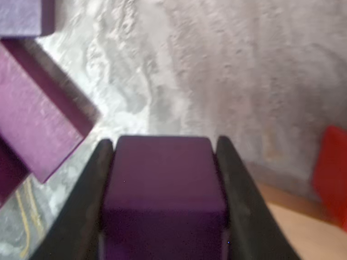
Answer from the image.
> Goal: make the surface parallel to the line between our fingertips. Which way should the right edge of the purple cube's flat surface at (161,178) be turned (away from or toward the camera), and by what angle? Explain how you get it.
Normal (right, down, forward): [0.02, -0.86, -0.51]
Line between the fingertips: [1.00, 0.00, 0.04]
Result: 0°
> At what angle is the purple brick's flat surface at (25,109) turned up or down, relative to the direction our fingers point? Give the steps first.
Normal (right, down, forward): [-0.04, 0.37, -0.93]
Fingers: [-0.03, -0.78, 0.63]
Result: 29° up
